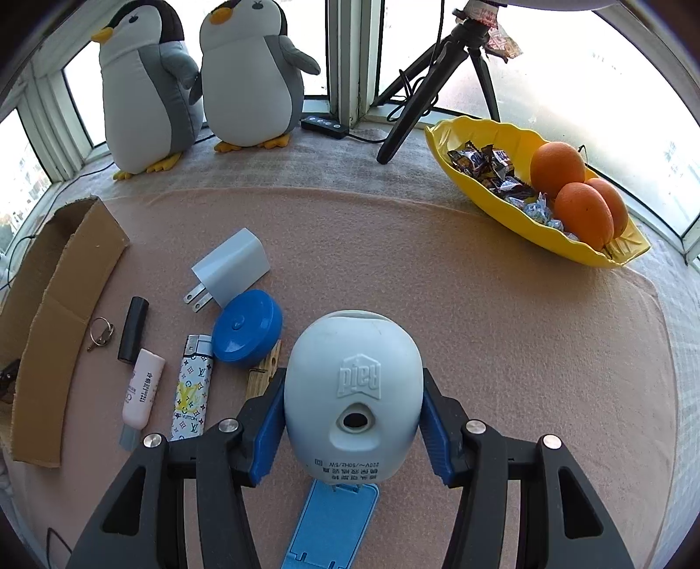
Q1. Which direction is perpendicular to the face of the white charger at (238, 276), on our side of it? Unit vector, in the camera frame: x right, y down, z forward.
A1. x=0.76, y=0.54, z=-0.37

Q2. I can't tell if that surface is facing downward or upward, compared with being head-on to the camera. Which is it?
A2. down

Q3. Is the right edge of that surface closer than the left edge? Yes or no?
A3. no

